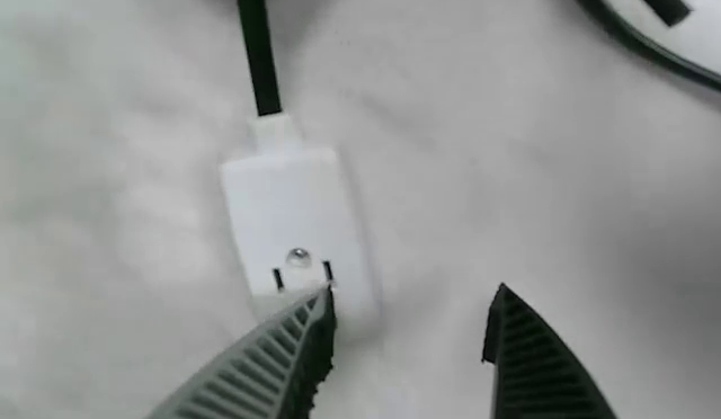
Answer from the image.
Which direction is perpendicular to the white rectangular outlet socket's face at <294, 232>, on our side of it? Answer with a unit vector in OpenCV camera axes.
[0.04, 0.43, -0.90]
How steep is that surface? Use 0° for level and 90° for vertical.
2 degrees
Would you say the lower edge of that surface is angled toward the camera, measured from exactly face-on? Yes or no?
no
